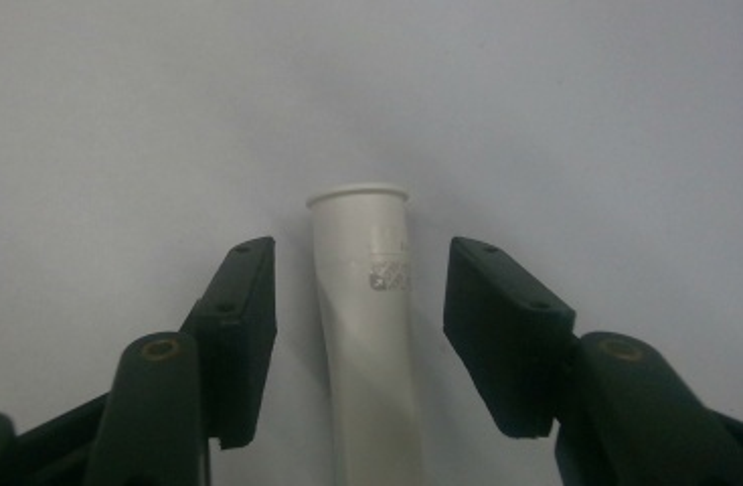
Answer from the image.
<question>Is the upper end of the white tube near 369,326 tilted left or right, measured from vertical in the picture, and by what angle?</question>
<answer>5° left</answer>
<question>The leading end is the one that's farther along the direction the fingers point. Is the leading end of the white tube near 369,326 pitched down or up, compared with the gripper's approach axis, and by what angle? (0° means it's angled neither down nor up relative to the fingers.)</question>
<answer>68° up</answer>
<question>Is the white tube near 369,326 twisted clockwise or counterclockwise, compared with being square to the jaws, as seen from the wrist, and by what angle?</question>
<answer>5° counterclockwise</answer>
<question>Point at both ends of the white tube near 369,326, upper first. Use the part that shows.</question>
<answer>357,185 and 383,485</answer>
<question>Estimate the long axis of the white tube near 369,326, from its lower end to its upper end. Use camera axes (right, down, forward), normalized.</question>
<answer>(-0.09, -0.99, 0.08)</answer>
